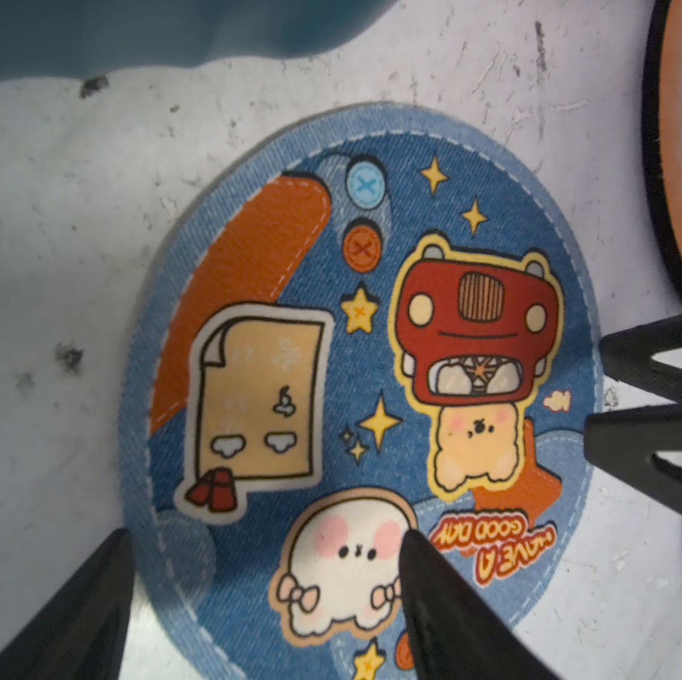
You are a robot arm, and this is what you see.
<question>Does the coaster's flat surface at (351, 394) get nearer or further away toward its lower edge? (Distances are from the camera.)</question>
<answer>Further away</answer>
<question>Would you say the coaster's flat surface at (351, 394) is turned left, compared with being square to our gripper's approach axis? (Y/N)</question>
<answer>N</answer>
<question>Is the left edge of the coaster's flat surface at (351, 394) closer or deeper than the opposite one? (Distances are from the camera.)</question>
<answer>Closer</answer>
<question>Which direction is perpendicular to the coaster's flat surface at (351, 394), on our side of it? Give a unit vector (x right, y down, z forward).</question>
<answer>x=0.49, y=0.07, z=-0.87</answer>
